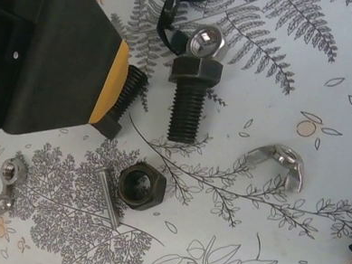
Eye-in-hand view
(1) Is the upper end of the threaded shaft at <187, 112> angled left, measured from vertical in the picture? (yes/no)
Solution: No.
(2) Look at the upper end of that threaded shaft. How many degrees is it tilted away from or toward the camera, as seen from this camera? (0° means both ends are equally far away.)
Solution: Away by 6°.
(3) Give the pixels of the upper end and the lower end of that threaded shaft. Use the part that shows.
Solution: <193, 80> and <181, 142>
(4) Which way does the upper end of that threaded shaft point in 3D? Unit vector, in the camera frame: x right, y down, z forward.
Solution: (0.17, -0.98, 0.06)
